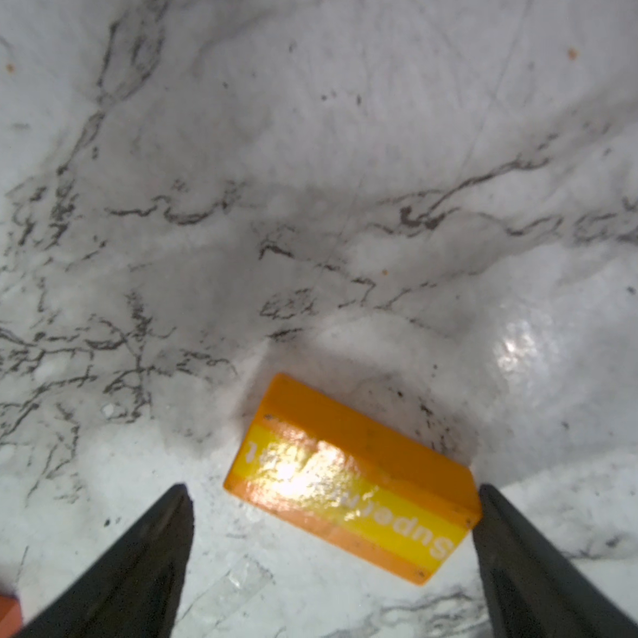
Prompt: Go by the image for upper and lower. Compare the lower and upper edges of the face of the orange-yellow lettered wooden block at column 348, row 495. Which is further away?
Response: the lower edge

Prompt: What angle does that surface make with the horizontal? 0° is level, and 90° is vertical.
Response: 2 deg

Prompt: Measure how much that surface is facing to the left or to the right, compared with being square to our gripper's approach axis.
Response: to the left by 7 deg

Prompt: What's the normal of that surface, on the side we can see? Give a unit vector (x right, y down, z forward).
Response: [-0.14, 0.35, -0.93]

